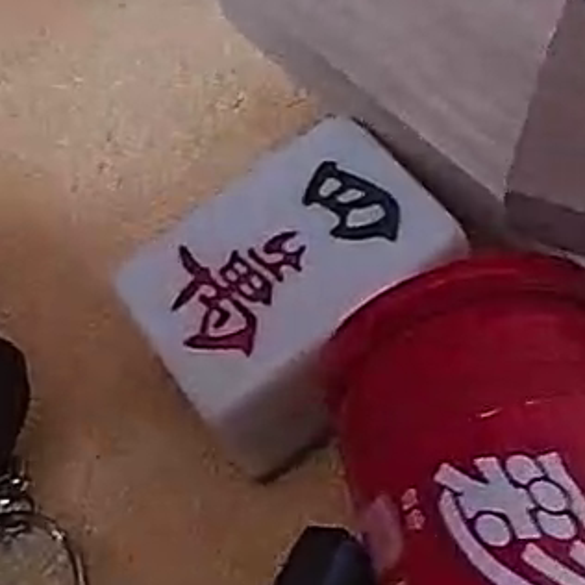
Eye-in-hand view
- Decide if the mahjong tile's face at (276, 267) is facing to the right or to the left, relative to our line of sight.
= Left.
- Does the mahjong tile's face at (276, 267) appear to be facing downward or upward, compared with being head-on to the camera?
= Up.
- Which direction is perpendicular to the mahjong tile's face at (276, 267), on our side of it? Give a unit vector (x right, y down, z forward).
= (-0.30, -0.53, -0.80)
